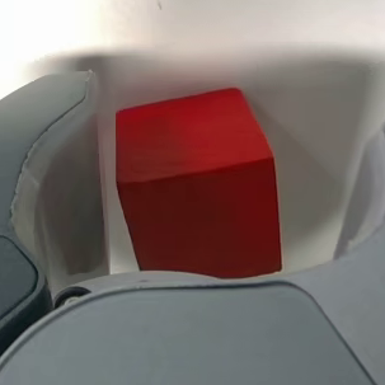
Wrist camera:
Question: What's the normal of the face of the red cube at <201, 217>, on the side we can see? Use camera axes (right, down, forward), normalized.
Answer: (0.24, 0.50, -0.83)

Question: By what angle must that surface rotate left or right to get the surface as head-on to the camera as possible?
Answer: Turn it 17 degrees left

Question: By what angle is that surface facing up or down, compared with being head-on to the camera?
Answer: 34 degrees down

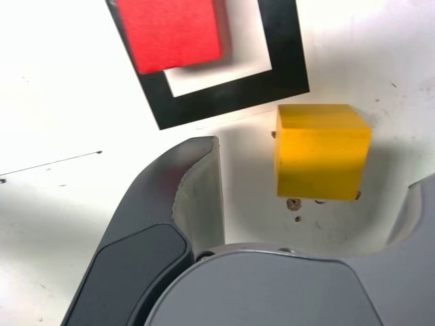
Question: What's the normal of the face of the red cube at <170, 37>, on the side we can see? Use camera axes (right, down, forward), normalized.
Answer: (-0.14, 0.48, -0.87)

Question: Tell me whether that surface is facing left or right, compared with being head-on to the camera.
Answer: Left

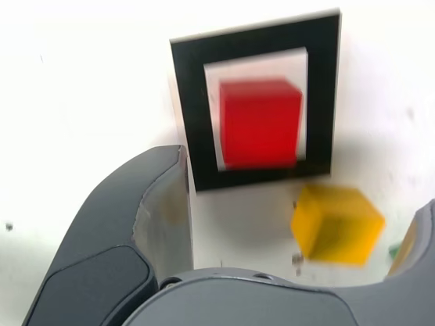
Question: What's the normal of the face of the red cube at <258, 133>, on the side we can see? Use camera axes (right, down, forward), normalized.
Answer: (0.09, 0.45, -0.89)

